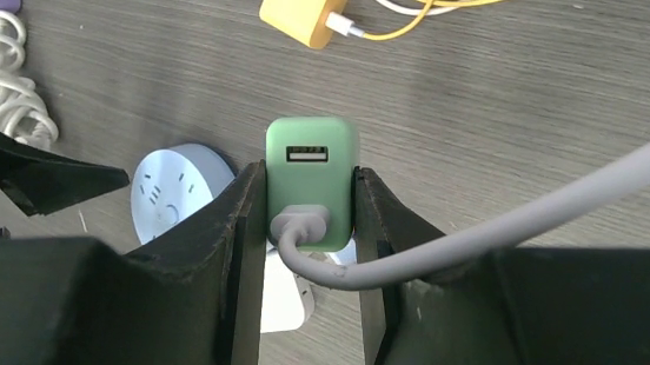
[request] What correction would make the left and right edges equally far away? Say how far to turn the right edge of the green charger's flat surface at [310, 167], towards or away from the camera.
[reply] turn it away from the camera by 7°
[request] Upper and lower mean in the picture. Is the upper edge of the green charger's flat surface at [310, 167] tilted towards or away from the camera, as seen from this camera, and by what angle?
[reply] towards by 2°
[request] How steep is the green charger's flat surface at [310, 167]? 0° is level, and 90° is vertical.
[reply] 24°
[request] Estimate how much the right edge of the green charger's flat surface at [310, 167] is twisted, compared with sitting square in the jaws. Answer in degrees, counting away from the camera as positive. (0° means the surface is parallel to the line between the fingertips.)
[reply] -6
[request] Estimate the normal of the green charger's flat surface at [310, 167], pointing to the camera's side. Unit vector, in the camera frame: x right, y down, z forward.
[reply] [-0.09, 0.07, -0.99]
